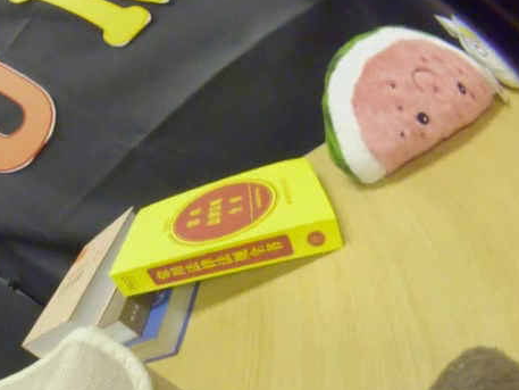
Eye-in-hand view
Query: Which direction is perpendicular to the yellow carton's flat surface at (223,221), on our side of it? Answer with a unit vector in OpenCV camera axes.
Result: x=-0.32, y=-0.83, z=-0.45
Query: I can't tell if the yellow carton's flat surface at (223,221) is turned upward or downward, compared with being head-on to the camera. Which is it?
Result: upward
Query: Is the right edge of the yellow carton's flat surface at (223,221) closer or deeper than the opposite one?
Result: closer
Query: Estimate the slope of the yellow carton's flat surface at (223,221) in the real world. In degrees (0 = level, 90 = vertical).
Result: 17°
